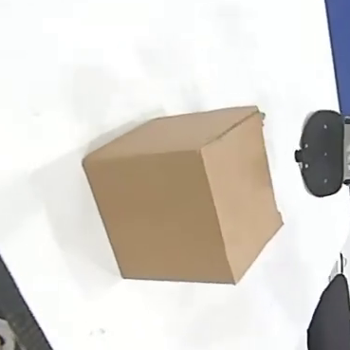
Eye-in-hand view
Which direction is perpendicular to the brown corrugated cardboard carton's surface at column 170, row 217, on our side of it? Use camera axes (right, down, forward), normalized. (-0.48, 0.34, -0.81)
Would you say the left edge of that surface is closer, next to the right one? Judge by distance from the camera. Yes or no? no
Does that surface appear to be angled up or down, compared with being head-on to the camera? down
